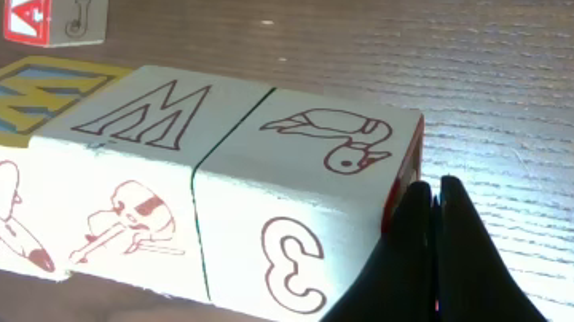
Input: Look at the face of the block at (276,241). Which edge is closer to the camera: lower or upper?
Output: Upper.
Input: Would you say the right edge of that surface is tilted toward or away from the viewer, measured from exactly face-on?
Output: Toward.
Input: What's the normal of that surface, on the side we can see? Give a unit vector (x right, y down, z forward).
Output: x=-0.38, y=0.55, z=-0.74
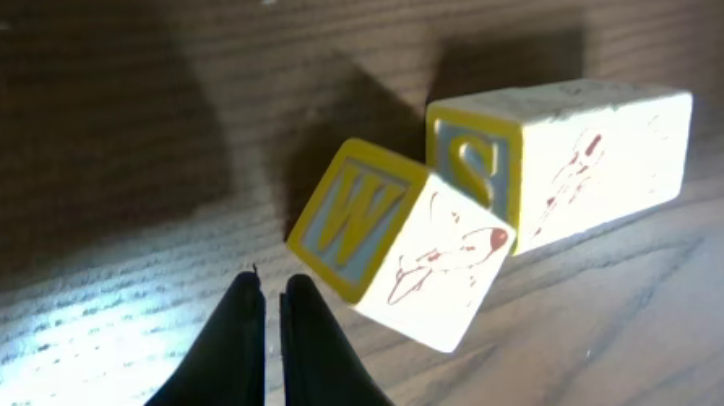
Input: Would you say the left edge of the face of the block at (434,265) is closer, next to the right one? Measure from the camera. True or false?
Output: True.
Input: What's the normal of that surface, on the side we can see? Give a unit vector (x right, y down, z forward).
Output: x=0.52, y=0.30, z=-0.80
